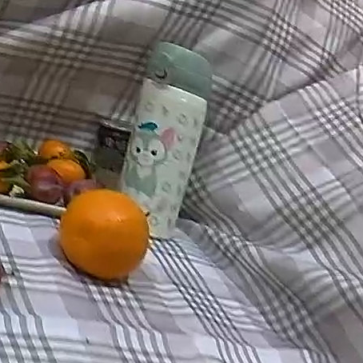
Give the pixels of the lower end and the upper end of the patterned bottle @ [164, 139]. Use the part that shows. [144, 232] and [178, 45]
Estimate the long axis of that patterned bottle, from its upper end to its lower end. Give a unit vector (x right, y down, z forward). x=-0.27, y=0.96, z=0.10
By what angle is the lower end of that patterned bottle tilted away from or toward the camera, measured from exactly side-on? Away by 3°.
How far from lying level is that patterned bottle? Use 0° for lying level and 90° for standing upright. 76°.
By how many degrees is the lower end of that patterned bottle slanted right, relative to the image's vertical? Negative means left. -10
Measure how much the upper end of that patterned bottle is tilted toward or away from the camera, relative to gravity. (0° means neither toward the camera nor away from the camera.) Away by 10°.
